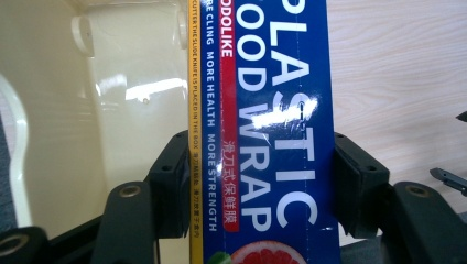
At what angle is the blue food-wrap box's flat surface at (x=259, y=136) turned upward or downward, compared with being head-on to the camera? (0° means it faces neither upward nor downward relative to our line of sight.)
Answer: up by 6 degrees
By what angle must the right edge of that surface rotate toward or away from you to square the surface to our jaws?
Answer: turn it toward me by 4 degrees
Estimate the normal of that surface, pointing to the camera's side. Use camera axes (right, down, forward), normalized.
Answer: (0.07, -0.13, -0.99)
